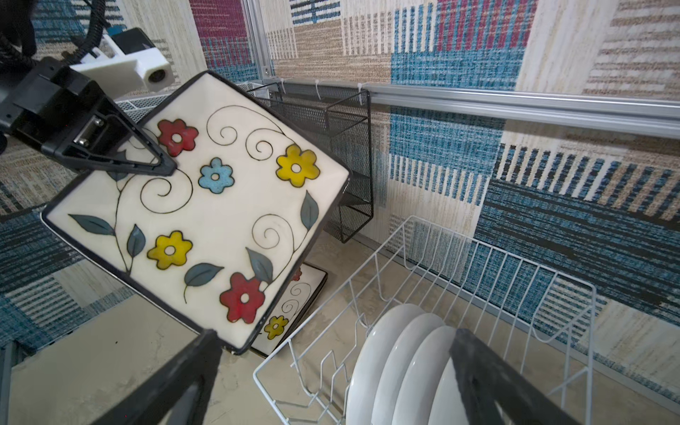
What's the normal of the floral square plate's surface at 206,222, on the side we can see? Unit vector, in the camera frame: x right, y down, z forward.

x=0.31, y=-0.24, z=-0.92

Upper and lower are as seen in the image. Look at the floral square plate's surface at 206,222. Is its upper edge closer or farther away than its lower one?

Farther away.

